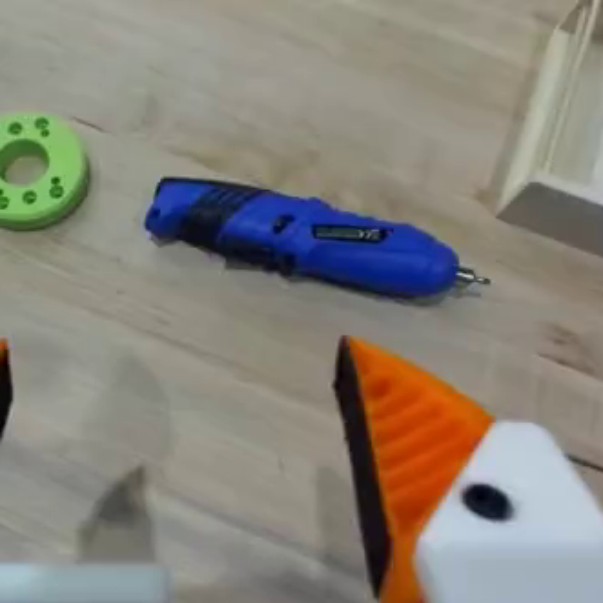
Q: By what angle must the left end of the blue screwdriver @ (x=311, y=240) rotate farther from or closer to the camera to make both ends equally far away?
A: Turn it 3 degrees farther from the camera
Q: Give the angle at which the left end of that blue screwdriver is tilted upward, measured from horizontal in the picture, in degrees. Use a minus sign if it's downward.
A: 14
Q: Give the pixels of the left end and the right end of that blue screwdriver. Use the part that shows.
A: (x=150, y=201) and (x=488, y=283)
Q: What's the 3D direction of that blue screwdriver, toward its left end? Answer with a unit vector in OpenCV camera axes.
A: [-0.96, -0.26, -0.06]
